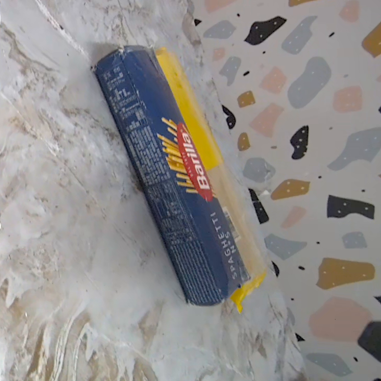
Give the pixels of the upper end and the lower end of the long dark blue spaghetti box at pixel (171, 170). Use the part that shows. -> (120, 47) and (225, 302)
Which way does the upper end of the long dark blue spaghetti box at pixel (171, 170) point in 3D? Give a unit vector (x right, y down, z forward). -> [-0.35, -0.93, -0.11]
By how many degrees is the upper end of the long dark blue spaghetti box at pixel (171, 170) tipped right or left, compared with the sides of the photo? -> left by 22 degrees
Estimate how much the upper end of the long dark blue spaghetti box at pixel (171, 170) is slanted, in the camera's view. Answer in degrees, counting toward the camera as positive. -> 4
